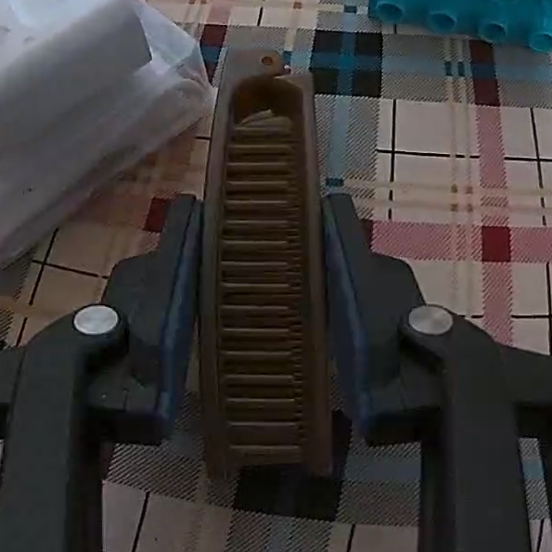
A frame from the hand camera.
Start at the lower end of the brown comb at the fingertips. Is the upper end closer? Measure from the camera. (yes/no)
no
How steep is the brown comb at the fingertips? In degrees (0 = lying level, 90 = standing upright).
2°
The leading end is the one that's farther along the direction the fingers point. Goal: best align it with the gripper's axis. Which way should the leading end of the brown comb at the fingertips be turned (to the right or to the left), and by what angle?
turn it 1° to the left
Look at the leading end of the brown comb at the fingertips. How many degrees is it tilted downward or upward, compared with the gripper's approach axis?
36° upward
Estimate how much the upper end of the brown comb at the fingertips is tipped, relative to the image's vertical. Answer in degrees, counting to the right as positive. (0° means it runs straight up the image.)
0
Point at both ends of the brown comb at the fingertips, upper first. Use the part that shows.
(265, 39) and (265, 479)
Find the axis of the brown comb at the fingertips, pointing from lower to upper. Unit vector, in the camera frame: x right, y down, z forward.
x=-0.01, y=-0.95, z=0.30
